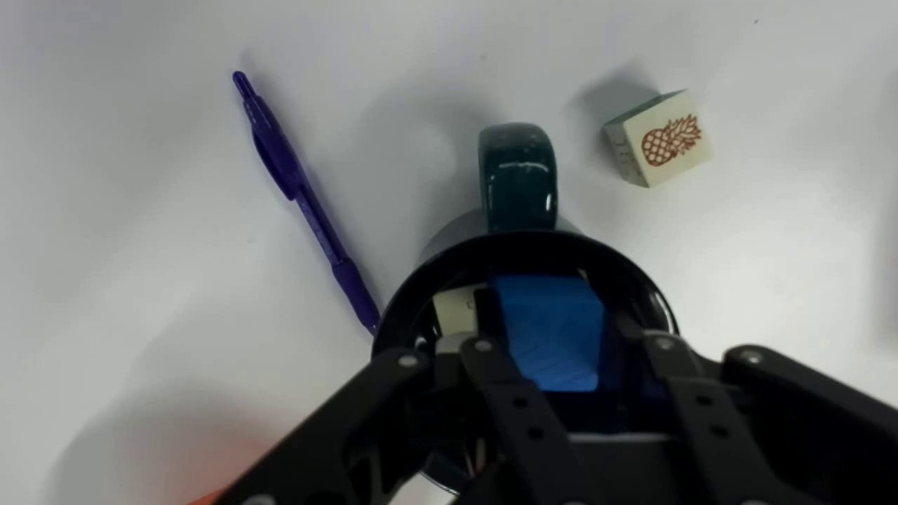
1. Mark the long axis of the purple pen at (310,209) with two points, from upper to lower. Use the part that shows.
(232,73) and (379,331)
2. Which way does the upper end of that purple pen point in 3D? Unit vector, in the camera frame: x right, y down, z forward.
x=-0.45, y=-0.87, z=-0.21
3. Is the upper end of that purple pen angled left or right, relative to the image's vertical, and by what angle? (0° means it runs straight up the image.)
left by 30 deg
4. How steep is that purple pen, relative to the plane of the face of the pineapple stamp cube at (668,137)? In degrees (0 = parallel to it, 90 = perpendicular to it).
1 deg
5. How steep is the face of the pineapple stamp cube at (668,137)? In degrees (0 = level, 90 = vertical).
3 deg
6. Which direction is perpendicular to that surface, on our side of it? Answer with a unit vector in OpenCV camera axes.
x=-0.08, y=0.25, z=-0.97
